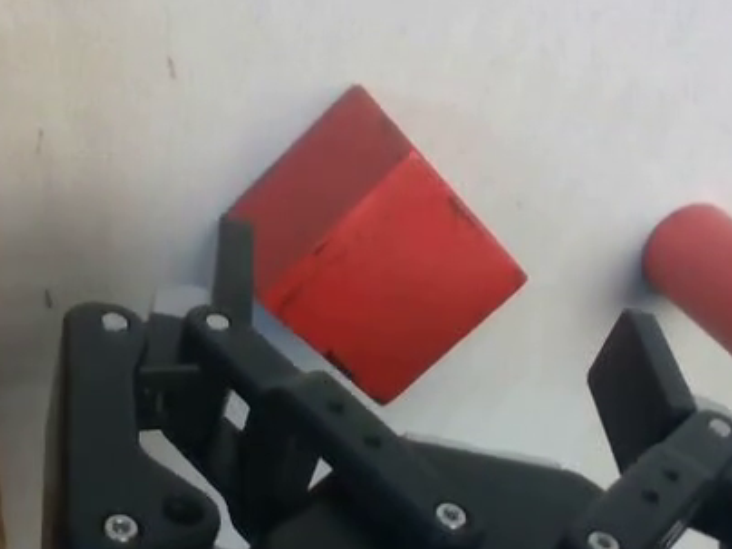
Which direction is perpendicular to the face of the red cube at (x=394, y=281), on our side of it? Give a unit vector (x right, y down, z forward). (0.28, 0.42, -0.86)
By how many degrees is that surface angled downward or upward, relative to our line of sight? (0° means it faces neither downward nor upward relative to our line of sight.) 26° downward
